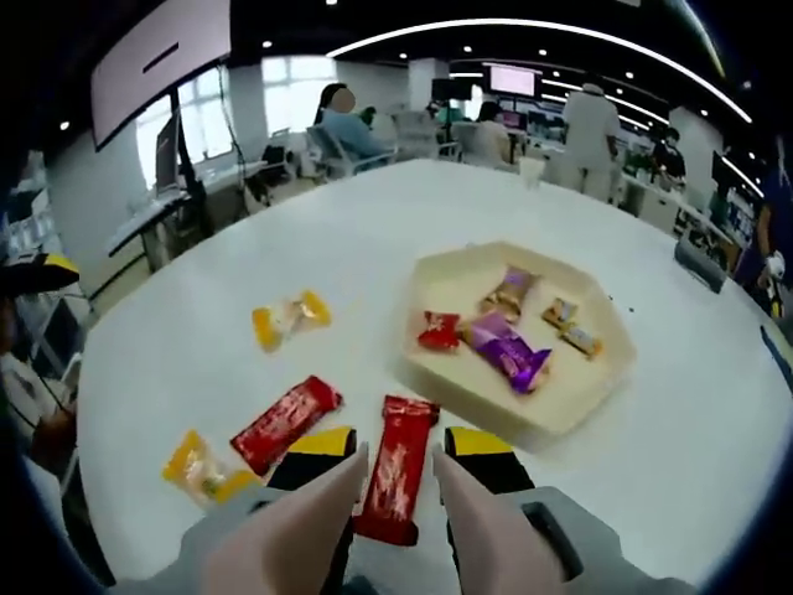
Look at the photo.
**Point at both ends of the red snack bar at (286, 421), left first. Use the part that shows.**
(244, 460) and (328, 382)

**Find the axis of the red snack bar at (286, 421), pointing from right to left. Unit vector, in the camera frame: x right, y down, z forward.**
(-0.59, 0.51, -0.62)

